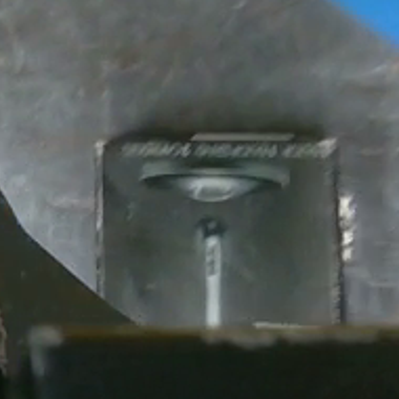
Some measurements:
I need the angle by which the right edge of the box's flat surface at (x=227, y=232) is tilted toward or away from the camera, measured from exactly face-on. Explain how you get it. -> Normal (right, down, forward): (-0.08, 0.12, -0.99)
Result: 3 degrees toward.
